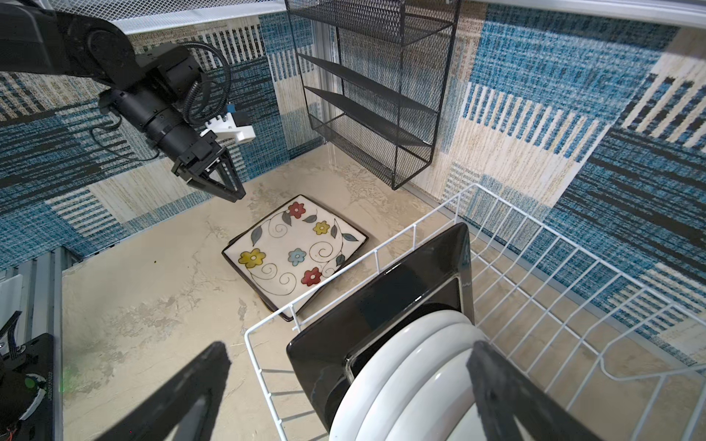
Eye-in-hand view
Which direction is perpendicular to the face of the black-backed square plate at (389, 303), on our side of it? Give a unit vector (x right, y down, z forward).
x=0.37, y=-0.06, z=-0.93
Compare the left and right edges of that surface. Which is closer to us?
left
